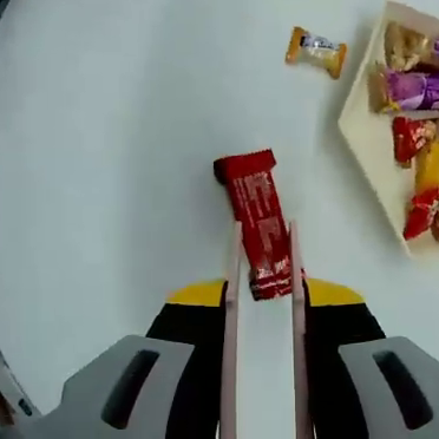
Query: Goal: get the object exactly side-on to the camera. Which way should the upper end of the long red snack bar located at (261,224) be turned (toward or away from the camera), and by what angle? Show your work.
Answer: Ends: upper (244,153); lower (278,296)
Axis, lower to upper (right, down, forward): [-0.22, -0.98, -0.04]
Result: turn it away from the camera by 6°
